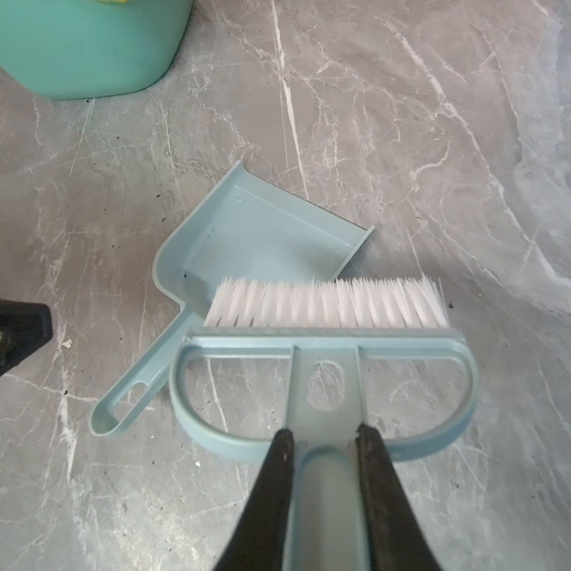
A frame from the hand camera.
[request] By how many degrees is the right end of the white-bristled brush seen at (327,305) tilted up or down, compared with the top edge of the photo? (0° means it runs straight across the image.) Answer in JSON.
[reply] {"direction": "up", "degrees": 1}
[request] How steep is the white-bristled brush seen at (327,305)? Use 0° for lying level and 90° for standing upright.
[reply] 11°.
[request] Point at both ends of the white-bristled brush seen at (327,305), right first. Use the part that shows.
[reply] (449,304) and (205,306)
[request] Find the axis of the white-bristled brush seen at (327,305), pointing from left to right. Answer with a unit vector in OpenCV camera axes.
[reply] (1.00, 0.00, -0.09)
